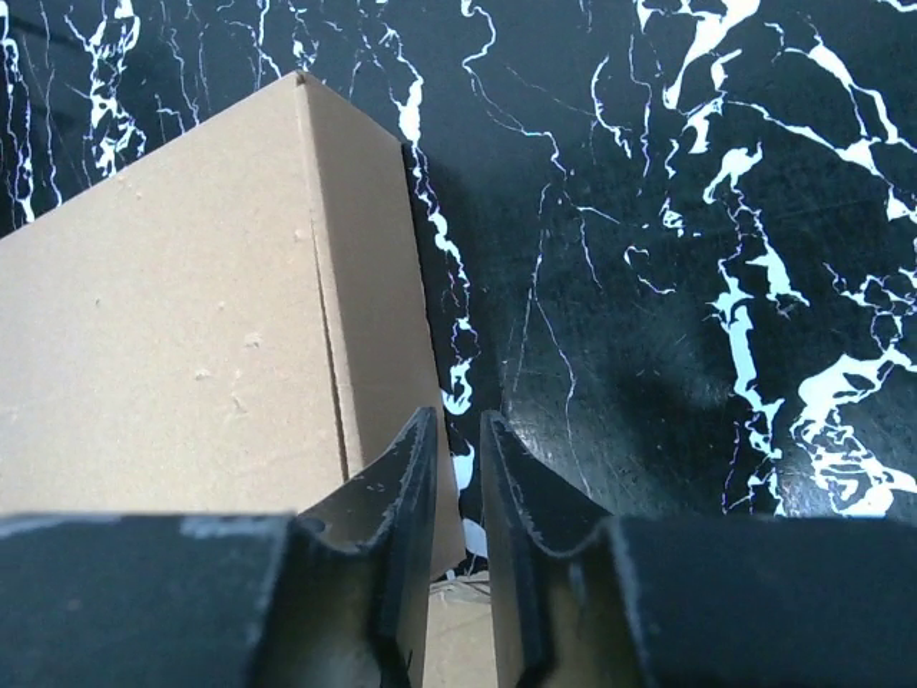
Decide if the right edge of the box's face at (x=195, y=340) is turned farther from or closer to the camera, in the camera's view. closer
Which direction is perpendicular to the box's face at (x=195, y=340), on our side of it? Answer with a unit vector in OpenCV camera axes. x=-0.47, y=-0.06, z=-0.88
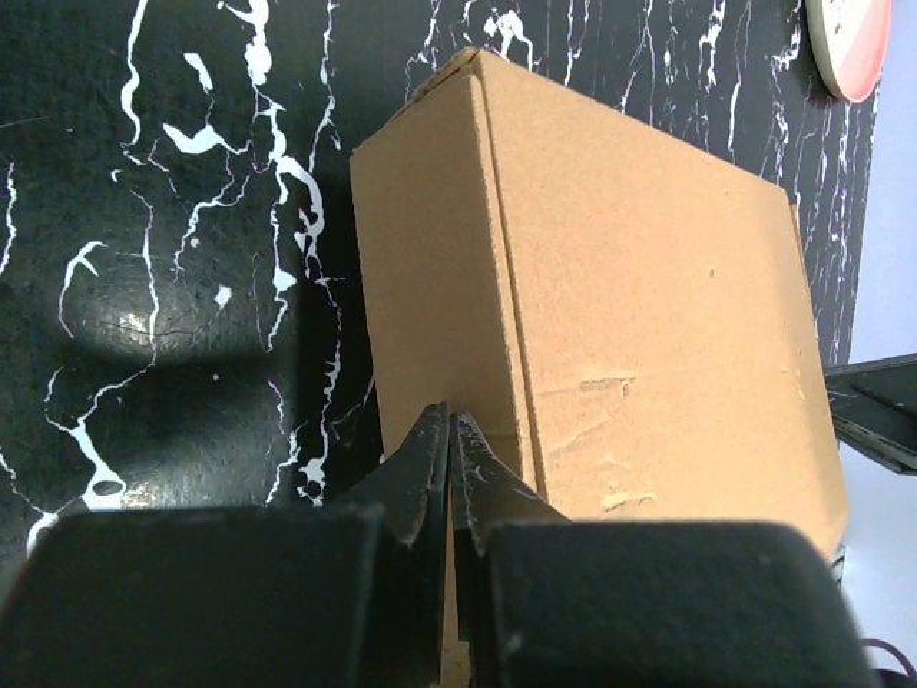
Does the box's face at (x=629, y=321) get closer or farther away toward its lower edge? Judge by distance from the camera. closer
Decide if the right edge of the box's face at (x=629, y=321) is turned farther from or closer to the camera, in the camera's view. farther
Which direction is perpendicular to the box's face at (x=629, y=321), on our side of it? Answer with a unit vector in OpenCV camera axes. x=0.67, y=-0.12, z=-0.73
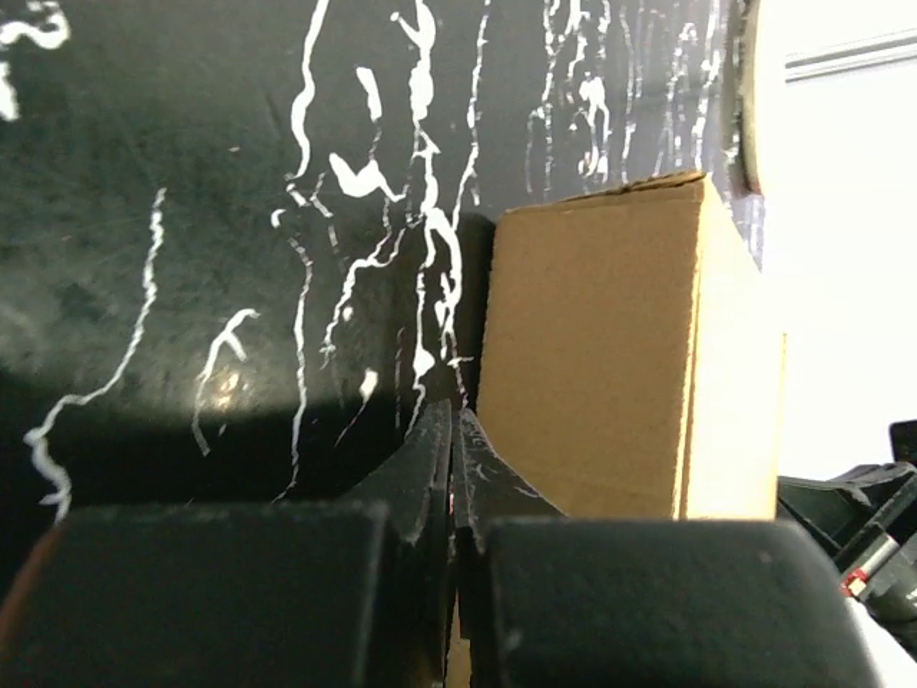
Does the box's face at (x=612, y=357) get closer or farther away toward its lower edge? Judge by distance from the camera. closer
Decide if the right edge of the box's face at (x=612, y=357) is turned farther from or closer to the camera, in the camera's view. closer
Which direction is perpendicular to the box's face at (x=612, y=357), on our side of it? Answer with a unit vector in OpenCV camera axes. x=-0.55, y=-0.22, z=-0.80
